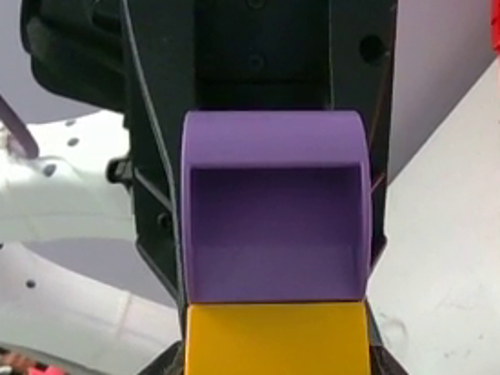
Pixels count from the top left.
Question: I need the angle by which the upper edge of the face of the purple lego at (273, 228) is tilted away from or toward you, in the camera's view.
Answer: toward by 5°

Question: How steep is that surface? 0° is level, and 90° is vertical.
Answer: 71°

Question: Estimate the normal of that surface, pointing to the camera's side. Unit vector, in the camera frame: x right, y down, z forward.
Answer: (-0.02, 0.02, -1.00)

